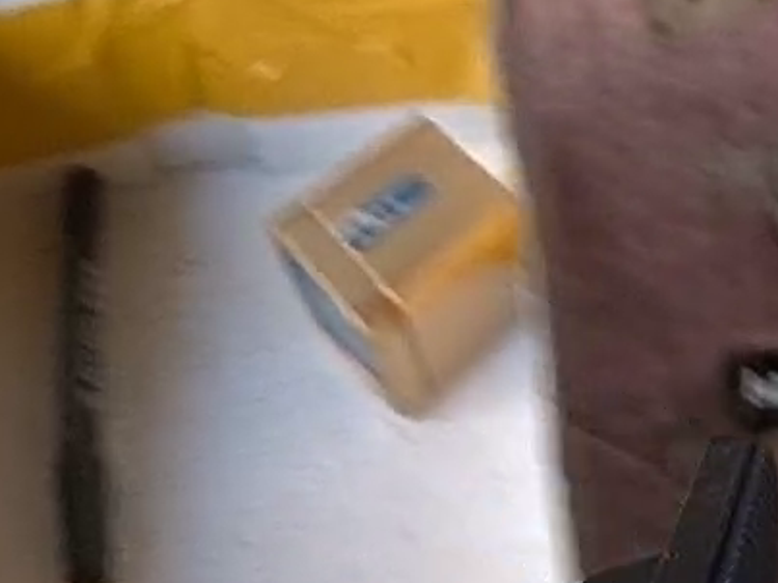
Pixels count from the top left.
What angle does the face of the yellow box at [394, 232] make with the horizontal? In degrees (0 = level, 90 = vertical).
3 deg
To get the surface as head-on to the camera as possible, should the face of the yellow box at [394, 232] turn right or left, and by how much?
Turn it 13 deg right
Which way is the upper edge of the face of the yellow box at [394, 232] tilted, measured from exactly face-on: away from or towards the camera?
Away
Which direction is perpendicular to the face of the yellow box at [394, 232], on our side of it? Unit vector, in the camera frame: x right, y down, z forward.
(-0.19, -0.53, -0.83)
